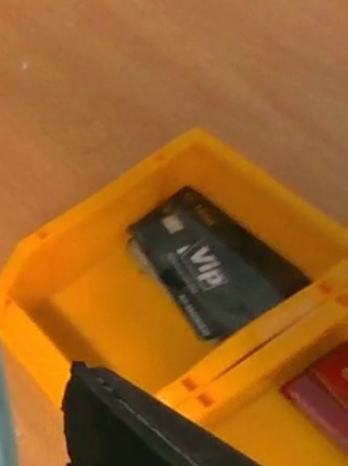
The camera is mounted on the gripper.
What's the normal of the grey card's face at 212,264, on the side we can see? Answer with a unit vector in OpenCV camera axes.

(0.12, -0.46, -0.88)

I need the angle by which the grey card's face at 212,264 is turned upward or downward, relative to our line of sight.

Upward by 25°.

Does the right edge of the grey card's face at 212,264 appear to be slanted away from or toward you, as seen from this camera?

Away from me.

